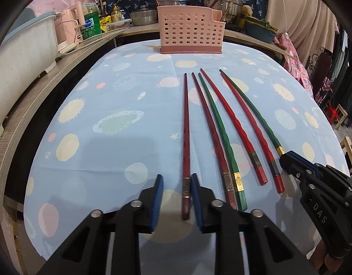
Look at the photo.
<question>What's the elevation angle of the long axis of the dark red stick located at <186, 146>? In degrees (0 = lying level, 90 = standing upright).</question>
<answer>0°</answer>
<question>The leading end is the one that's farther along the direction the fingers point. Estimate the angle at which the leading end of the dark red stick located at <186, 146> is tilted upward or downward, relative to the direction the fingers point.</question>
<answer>41° upward</answer>
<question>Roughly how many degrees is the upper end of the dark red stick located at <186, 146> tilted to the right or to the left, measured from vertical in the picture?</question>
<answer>0°</answer>
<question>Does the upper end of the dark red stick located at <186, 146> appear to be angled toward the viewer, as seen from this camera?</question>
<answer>no</answer>
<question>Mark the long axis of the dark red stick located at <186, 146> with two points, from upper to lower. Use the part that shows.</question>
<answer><185, 73> and <185, 220></answer>
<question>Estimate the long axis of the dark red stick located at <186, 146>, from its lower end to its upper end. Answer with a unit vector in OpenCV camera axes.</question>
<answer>[0.04, -0.81, 0.58]</answer>
